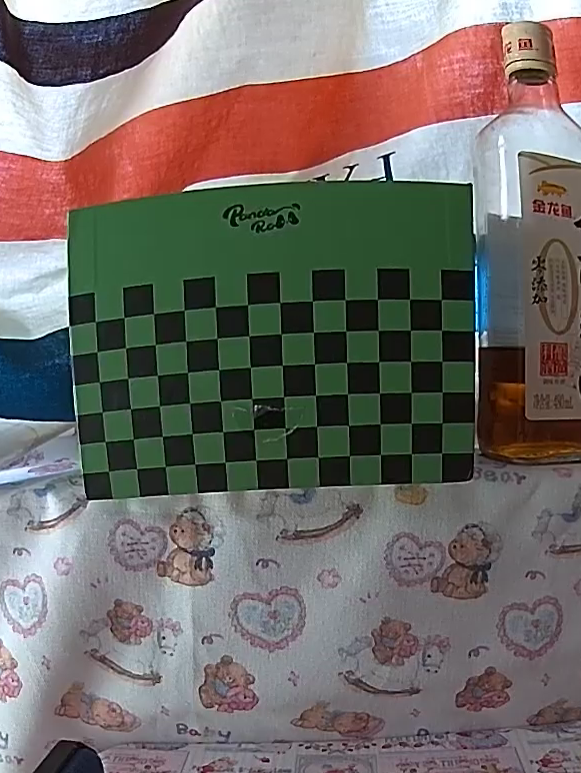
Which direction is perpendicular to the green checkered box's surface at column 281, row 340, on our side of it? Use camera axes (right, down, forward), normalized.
(-0.04, 0.08, -1.00)

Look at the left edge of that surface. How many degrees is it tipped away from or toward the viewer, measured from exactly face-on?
3° away

